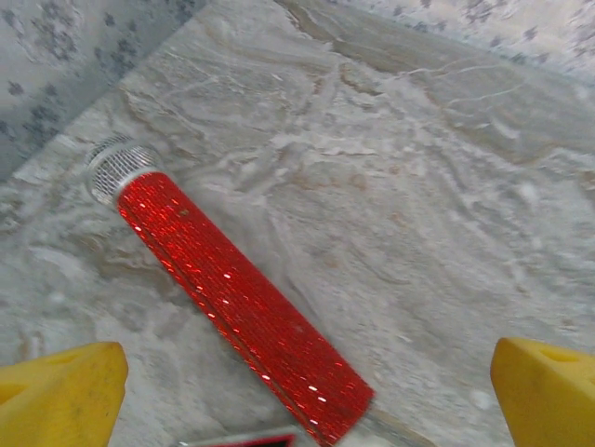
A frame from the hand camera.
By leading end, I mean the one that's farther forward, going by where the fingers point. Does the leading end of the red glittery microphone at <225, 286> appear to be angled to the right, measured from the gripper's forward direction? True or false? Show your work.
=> Ends: upper <98, 144>; lower <352, 426>
Axis, lower to upper (right, down, forward): (-0.69, -0.66, 0.28)
Fingers: (0.02, -0.43, 0.90)
Result: false
